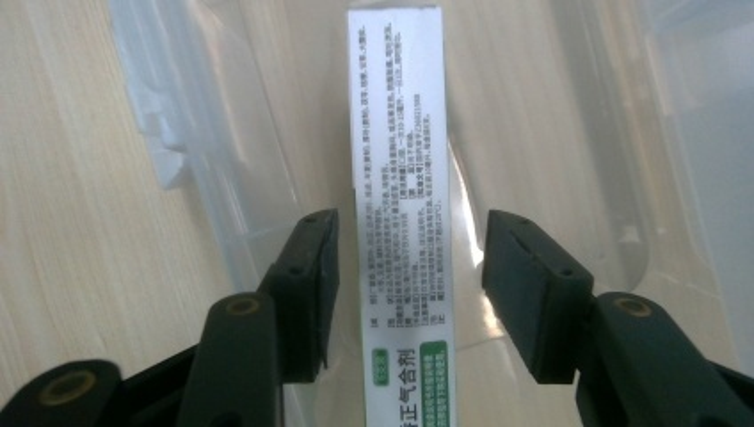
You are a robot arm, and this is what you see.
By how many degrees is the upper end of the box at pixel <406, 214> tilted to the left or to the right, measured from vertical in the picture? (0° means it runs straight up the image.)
to the left by 3 degrees
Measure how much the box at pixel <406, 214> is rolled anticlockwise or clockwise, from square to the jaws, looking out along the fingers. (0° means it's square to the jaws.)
anticlockwise by 4 degrees
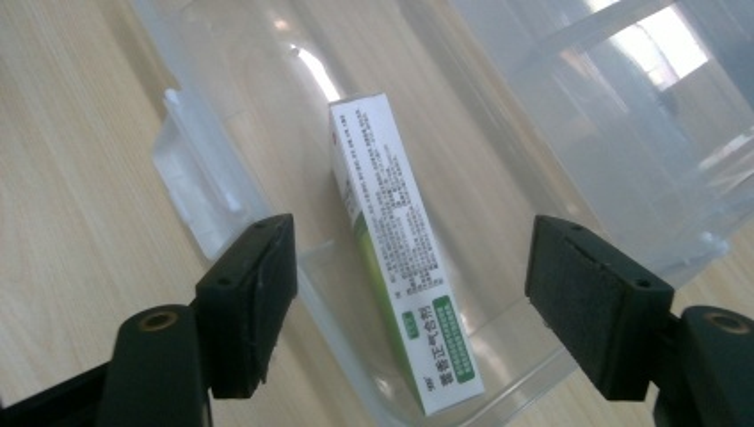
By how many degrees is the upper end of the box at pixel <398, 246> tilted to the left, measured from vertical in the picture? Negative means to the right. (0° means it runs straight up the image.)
19
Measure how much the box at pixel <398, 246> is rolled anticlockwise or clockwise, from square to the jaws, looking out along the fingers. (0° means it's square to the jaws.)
anticlockwise by 21 degrees
